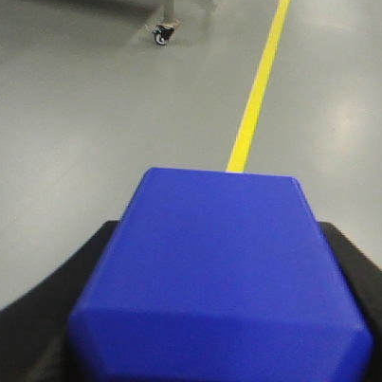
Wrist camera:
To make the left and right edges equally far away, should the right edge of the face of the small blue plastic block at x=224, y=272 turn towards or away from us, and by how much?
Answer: turn it towards us by 5 degrees
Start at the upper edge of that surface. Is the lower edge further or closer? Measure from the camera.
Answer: closer
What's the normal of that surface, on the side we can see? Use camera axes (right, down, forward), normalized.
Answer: x=0.03, y=-0.90, z=-0.44
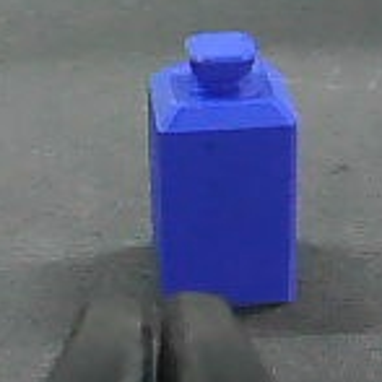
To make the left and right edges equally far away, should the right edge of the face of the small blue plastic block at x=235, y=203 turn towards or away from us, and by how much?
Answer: turn it towards us by 7 degrees
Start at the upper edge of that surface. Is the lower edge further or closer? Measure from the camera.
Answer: further
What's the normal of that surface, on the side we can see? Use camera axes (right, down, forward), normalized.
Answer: x=0.08, y=0.50, z=-0.86
